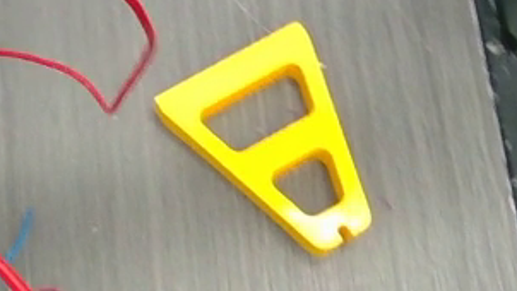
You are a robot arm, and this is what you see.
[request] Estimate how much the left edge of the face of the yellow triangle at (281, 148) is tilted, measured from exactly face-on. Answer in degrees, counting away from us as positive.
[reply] -8
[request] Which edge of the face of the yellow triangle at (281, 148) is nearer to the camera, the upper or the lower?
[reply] The lower edge.
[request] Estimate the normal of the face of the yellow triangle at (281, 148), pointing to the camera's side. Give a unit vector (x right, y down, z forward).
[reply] (0.09, -0.43, -0.90)
